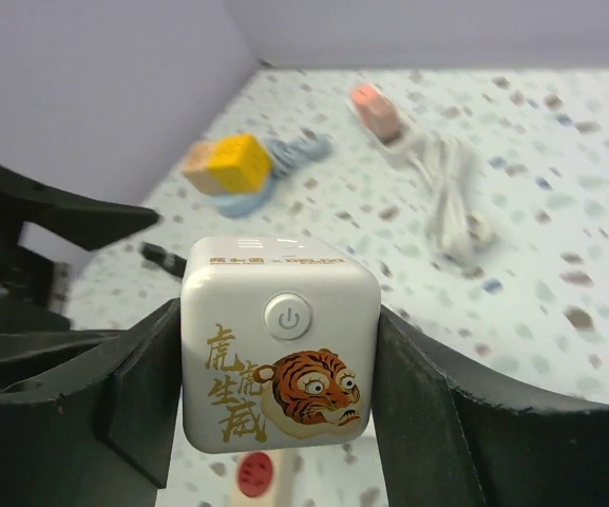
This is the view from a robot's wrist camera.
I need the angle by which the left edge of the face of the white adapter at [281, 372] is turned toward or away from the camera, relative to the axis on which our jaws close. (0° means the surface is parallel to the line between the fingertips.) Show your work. Normal (right, down, forward): [0.19, 0.19, -0.96]
Line between the fingertips: [1.00, 0.00, 0.06]
Result: toward the camera by 8 degrees
